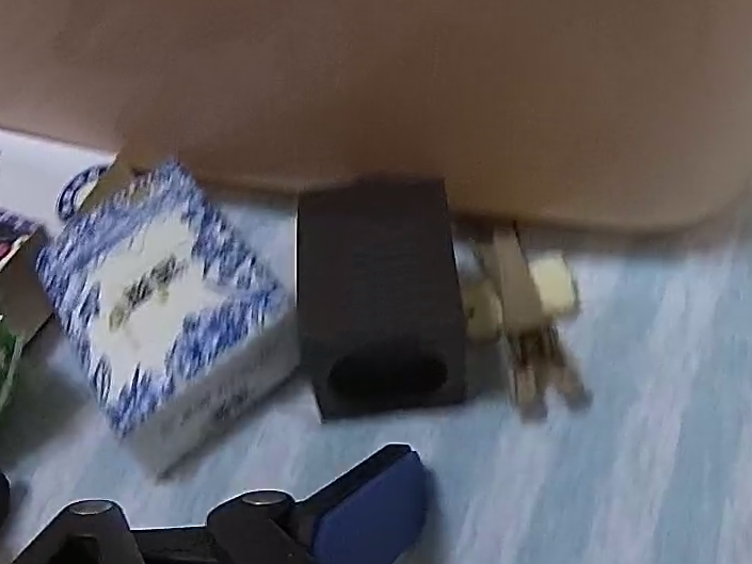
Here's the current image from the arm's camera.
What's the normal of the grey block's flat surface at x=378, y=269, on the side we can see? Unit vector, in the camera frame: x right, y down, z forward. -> x=-0.13, y=-0.57, z=-0.81
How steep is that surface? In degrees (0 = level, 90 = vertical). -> 4°
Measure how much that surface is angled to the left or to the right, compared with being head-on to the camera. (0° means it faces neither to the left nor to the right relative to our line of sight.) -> 9° to the left
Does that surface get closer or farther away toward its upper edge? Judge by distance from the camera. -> farther away
